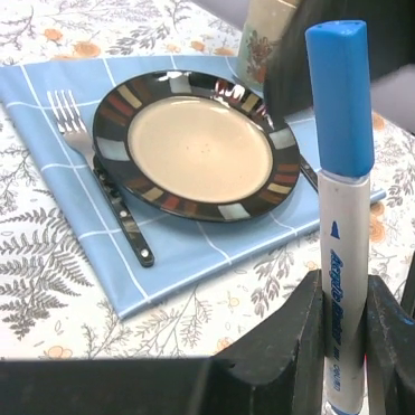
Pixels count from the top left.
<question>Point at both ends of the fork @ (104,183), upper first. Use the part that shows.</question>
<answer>(51,90) and (152,265)</answer>
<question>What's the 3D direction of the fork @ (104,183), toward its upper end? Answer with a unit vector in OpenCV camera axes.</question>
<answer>[-0.47, -0.75, 0.46]</answer>
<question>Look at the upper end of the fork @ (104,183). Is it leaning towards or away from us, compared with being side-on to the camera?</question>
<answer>away</answer>
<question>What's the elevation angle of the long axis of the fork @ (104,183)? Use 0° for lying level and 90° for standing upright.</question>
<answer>1°</answer>
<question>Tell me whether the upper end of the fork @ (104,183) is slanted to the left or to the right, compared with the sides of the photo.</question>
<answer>left</answer>
